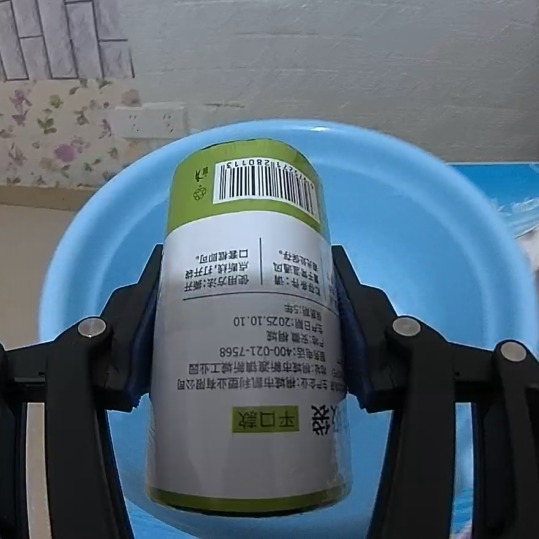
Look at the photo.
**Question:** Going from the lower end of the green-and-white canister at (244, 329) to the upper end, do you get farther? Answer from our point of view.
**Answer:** yes

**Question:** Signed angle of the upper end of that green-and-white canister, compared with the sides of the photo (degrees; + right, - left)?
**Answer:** 0

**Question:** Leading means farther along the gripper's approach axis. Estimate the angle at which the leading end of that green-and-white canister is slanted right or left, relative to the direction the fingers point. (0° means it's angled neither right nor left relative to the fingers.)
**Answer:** right by 1°

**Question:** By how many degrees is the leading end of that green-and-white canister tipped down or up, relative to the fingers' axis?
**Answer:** up by 35°

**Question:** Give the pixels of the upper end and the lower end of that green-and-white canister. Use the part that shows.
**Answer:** (246, 139) and (243, 515)

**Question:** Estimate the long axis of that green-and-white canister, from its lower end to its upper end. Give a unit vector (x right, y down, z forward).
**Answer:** (-0.02, -0.92, 0.38)

